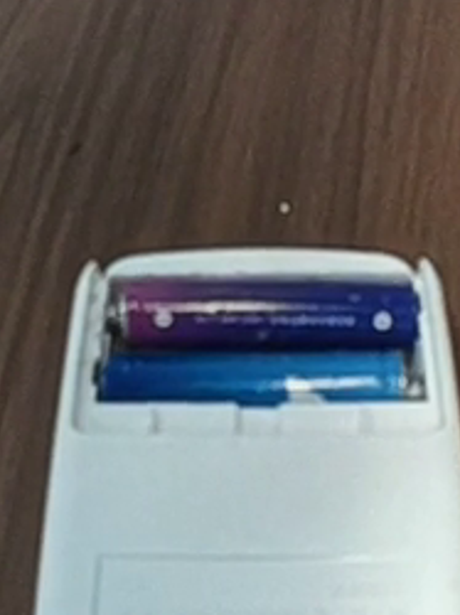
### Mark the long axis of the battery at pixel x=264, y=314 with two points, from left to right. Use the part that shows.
x=111, y=313 and x=417, y=317

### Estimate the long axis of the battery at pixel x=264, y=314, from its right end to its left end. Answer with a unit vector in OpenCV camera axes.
(-1.00, -0.01, 0.08)

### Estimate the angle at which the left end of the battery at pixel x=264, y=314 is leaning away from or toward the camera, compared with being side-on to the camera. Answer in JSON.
{"direction": "away", "degrees": 2}

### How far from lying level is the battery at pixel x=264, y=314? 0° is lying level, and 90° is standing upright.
18°

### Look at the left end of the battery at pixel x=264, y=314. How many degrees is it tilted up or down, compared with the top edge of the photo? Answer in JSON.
{"direction": "up", "degrees": 1}

